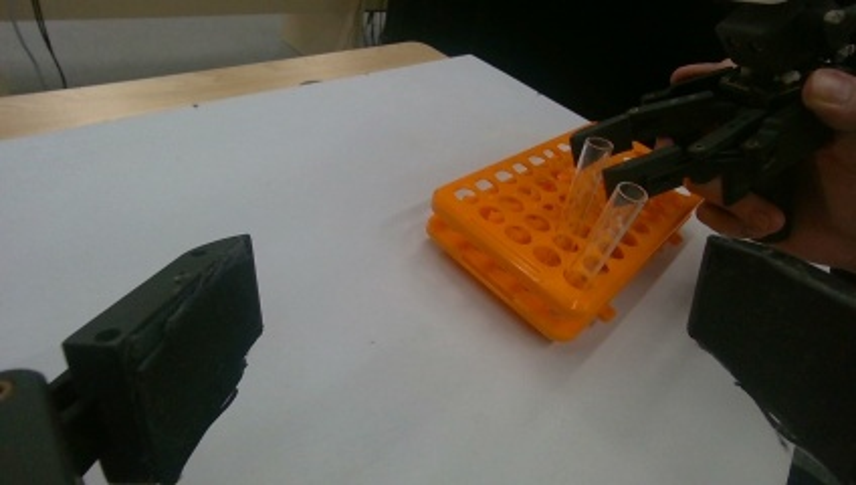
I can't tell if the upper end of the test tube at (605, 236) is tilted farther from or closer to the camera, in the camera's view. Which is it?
Closer to the camera.
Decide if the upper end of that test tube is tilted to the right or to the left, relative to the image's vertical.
To the right.
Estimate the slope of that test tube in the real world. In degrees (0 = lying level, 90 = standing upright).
82°.
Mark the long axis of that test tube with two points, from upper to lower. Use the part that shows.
(637, 185) and (574, 285)
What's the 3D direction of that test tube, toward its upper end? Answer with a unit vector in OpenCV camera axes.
[0.11, -0.65, -0.75]
